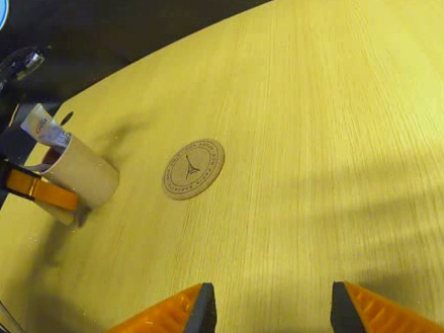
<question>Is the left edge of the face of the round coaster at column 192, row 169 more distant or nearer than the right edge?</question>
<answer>more distant</answer>
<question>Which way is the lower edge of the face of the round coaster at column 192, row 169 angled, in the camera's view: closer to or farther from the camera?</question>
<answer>closer</answer>
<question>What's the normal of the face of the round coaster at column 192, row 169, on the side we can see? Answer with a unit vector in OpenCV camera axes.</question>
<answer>x=-0.54, y=-0.54, z=-0.64</answer>
